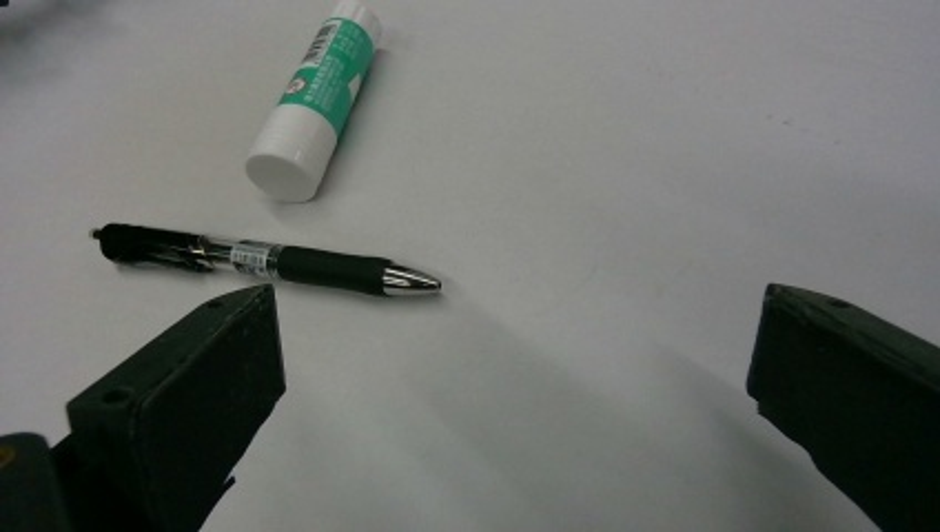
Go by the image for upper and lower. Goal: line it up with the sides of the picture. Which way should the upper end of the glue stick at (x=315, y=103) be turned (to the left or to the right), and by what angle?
Turn it 27 degrees left

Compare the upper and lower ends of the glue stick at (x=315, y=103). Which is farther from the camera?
Upper

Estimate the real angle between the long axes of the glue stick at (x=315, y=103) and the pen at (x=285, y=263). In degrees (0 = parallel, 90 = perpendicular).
85 degrees

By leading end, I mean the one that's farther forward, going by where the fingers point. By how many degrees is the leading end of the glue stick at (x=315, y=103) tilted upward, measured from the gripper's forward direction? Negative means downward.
42

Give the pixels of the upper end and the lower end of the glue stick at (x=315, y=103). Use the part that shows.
(x=363, y=6) and (x=269, y=195)

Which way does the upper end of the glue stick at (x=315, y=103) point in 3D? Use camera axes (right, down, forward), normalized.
(0.18, -0.85, 0.50)

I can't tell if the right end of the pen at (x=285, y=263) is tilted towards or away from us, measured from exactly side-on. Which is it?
Towards

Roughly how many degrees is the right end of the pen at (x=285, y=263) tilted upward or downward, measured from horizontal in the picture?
7 degrees down

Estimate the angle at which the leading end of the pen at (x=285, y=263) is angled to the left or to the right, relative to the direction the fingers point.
70 degrees left

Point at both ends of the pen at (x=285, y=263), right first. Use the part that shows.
(x=440, y=283) and (x=90, y=238)

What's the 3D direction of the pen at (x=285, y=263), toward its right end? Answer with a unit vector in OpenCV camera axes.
(0.94, 0.11, -0.31)

